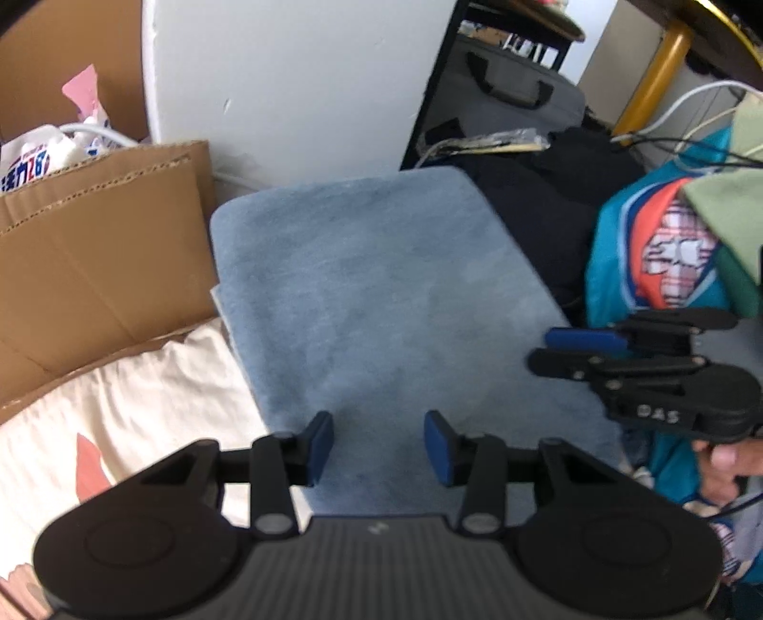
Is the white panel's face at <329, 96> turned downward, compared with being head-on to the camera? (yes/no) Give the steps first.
Normal (right, down, forward): (0.54, 0.72, -0.44)
Result: yes

